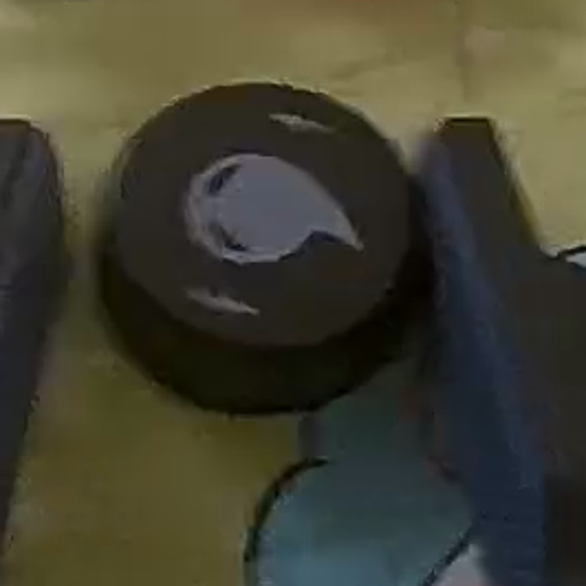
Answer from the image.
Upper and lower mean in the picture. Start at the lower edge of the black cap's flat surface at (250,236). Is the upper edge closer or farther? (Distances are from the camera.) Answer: farther
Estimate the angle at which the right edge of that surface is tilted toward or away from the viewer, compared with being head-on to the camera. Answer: 0 degrees
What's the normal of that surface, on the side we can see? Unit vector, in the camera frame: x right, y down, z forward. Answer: (0.02, -0.33, -0.94)
